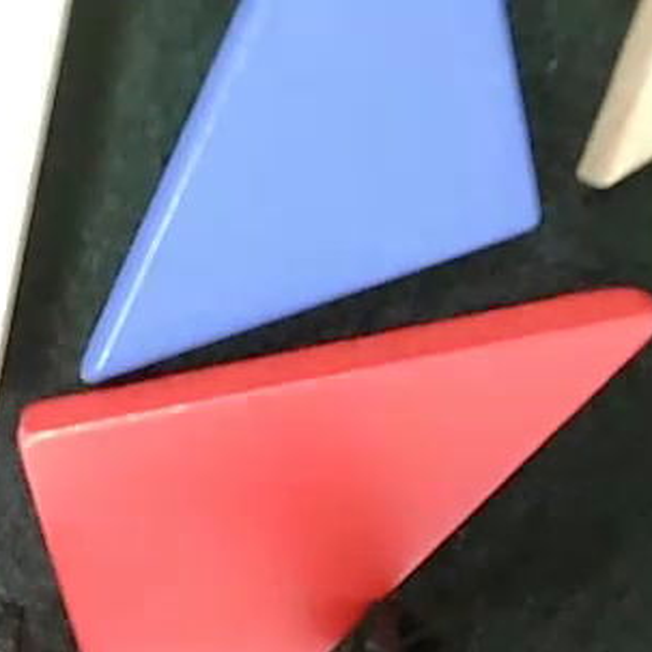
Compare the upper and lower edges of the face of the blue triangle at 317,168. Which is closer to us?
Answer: upper
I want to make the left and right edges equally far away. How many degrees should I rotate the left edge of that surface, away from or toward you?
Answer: turn it away from me by 7°
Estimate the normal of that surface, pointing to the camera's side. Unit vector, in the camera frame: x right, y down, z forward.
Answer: [0.13, 0.34, -0.93]
